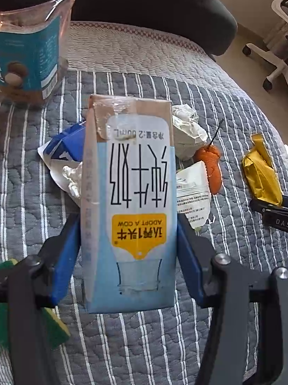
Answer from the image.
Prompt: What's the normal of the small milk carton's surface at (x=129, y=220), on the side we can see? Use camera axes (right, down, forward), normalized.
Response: (0.22, -0.04, -0.97)

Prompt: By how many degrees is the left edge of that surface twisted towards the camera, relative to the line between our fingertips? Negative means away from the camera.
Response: 8

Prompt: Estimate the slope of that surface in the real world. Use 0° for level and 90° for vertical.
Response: 16 degrees

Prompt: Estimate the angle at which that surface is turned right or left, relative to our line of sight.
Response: 9 degrees right

